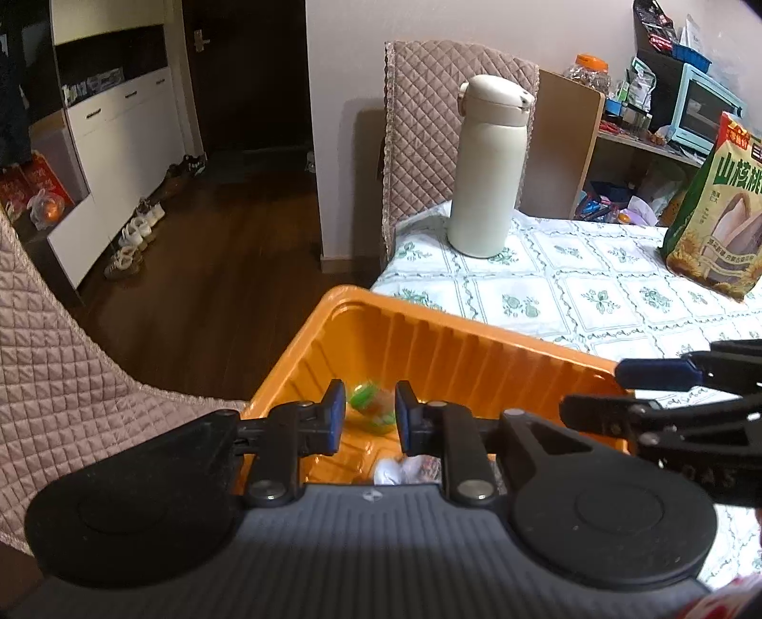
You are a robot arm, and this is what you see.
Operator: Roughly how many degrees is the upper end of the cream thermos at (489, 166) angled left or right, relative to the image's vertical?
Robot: 8 degrees right.
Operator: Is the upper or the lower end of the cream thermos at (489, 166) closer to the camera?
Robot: Upper.
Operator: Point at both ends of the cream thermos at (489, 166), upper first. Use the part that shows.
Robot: (499, 76) and (474, 257)
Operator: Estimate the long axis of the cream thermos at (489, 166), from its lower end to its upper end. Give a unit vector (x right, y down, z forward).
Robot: (-0.01, -0.71, -0.70)
